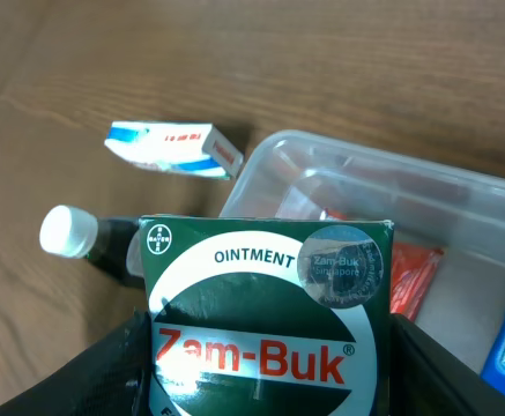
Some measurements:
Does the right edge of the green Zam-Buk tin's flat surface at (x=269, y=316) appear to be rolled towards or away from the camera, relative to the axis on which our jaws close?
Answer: Towards.
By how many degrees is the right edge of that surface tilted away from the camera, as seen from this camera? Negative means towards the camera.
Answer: -11
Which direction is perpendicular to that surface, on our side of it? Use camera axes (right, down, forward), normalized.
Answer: (-0.24, -0.07, -0.97)
